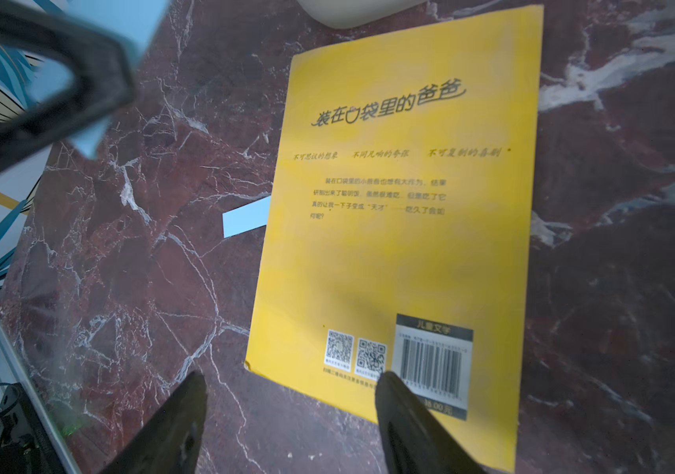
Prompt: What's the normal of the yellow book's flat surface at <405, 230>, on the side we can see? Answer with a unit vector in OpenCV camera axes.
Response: (-0.25, -0.14, -0.96)

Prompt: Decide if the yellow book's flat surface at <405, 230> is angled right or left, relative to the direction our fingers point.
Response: left

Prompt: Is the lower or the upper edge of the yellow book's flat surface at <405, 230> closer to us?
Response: lower

